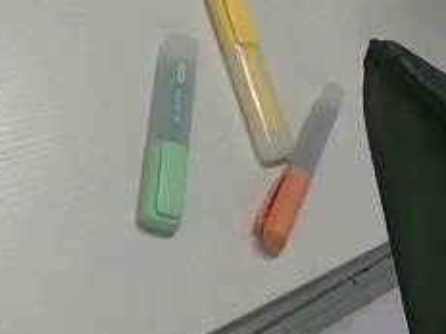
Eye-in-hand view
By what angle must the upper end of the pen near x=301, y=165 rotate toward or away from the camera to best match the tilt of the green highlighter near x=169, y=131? Turn it toward the camera by 14°
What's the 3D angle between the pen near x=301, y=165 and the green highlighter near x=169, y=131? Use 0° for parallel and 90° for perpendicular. 24°
